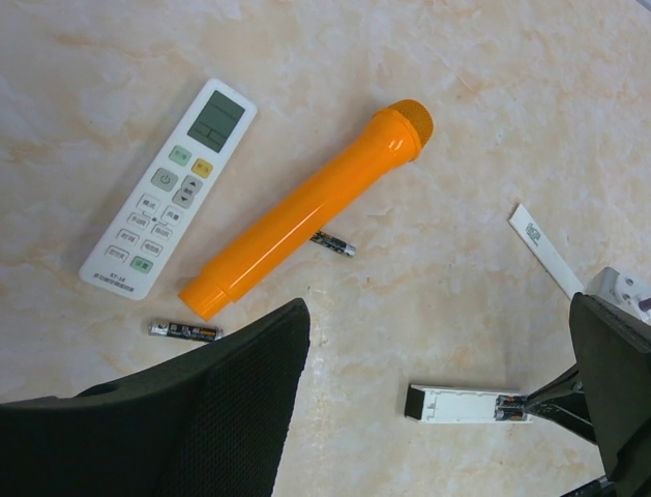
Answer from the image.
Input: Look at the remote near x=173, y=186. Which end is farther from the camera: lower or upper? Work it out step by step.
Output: Ends: upper x=233, y=89; lower x=109, y=291
Axis, lower to upper (right, down, forward): x=0.39, y=-0.89, z=0.24
Result: the upper end
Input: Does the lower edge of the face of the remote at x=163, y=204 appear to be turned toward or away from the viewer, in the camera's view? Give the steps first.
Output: Normal (right, down, forward): x=0.39, y=-0.07, z=-0.92
Result: toward the viewer
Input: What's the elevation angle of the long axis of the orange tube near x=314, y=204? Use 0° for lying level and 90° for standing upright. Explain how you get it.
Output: Ends: left x=192, y=308; right x=426, y=109
Axis, right to left (right, down, forward): x=-0.70, y=0.66, z=-0.27
Up: x=0.40, y=-0.07, z=-0.91
Result: 4 deg
